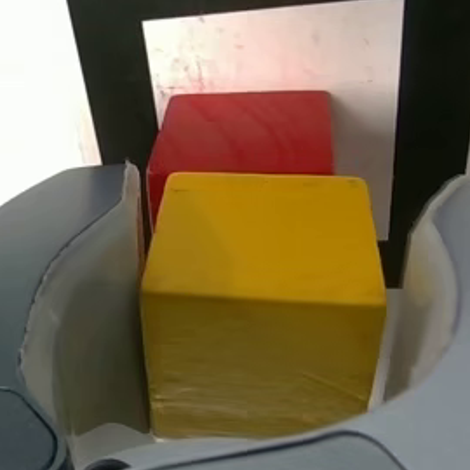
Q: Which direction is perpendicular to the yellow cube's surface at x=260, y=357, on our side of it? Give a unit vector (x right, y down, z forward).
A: [-0.08, 0.47, -0.88]
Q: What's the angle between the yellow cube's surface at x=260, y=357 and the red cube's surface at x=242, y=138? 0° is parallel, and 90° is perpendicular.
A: 79 degrees.
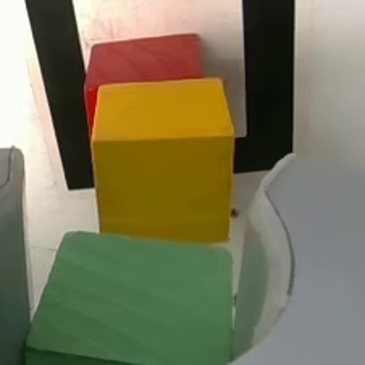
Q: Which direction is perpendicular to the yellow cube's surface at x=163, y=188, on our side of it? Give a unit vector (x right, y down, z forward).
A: [0.06, 0.54, -0.84]
